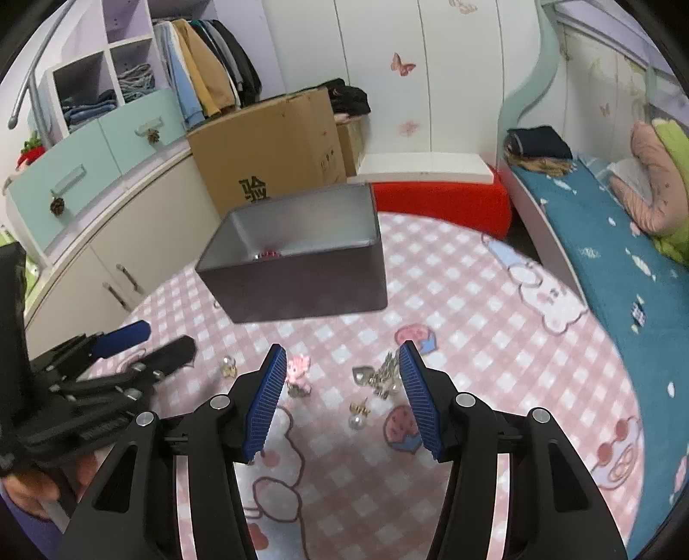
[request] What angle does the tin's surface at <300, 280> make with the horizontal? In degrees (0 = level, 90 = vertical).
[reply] 90°
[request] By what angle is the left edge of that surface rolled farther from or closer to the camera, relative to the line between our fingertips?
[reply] 1° farther from the camera
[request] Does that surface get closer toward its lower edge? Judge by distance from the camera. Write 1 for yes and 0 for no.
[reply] 0
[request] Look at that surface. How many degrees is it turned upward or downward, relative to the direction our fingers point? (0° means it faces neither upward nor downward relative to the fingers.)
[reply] 31° downward
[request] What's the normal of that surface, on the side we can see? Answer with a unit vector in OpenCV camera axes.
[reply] [-0.01, 0.70, -0.71]
